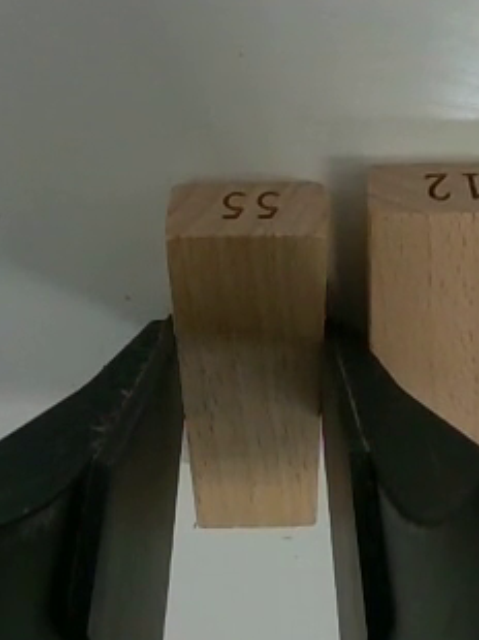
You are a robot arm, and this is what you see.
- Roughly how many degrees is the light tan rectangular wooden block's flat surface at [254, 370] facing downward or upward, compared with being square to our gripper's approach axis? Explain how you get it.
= Normal (right, down, forward): [-0.04, 0.65, -0.76]
Fingers: [0.03, -0.83, 0.56]
Result: up by 15°
